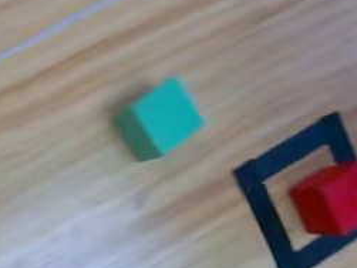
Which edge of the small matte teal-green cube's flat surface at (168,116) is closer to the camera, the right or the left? left
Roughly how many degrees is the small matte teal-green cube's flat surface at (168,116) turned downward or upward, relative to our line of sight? 11° up
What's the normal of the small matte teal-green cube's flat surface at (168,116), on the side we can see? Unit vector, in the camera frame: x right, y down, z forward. x=0.42, y=-0.14, z=-0.90
